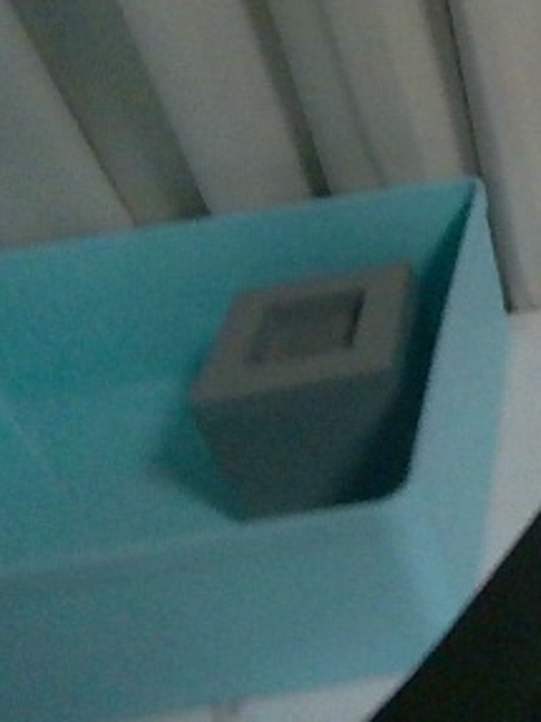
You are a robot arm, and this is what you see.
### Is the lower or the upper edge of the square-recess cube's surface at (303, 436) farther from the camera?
Lower

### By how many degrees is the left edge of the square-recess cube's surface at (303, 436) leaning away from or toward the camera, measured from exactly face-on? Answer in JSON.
{"direction": "away", "degrees": 14}

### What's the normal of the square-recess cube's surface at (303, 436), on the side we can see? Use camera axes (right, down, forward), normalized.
[-0.22, 0.61, -0.76]

